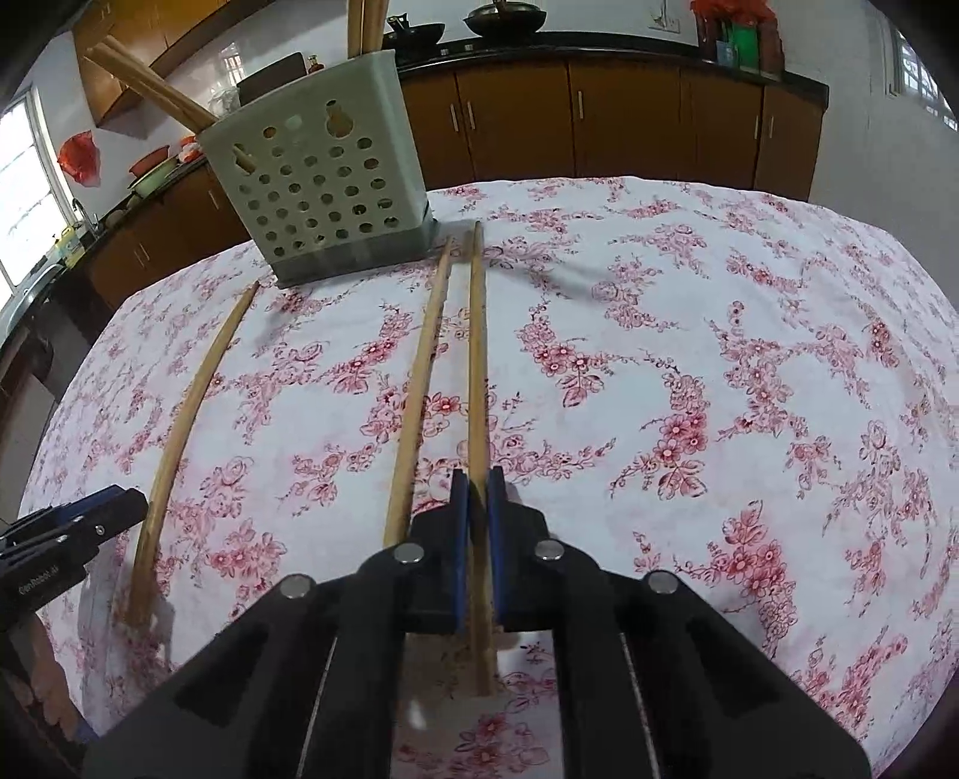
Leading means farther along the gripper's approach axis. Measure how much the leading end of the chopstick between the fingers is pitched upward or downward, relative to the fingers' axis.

up by 37 degrees

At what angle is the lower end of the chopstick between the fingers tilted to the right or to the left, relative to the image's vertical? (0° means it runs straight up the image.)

right by 1 degree

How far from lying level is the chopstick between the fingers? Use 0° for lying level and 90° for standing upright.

0 degrees

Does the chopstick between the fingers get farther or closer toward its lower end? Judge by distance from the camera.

closer

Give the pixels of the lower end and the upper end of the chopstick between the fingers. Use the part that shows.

482,696 and 476,221

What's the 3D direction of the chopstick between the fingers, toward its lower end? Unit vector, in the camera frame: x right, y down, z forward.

x=0.01, y=0.79, z=-0.62

